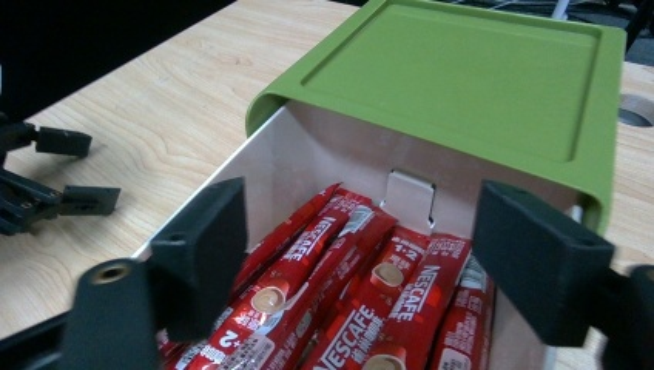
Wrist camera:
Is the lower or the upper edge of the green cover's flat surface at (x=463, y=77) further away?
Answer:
upper
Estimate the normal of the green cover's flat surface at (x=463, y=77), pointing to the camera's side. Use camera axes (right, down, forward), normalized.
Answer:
x=-0.08, y=-0.65, z=-0.75
